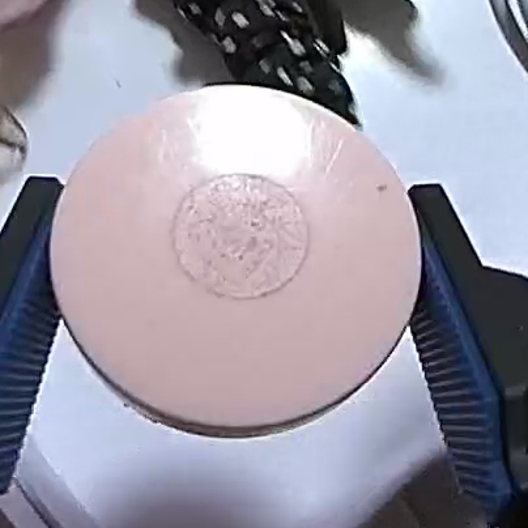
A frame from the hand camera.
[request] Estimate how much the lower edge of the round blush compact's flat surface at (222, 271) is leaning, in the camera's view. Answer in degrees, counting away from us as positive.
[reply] -17
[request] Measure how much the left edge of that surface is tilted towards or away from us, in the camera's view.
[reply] Towards by 1 degree.
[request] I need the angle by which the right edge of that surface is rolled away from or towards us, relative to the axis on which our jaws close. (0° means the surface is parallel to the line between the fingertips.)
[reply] Away by 1 degree.
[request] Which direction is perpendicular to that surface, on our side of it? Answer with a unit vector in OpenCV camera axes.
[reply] x=0.07, y=-0.30, z=-0.95
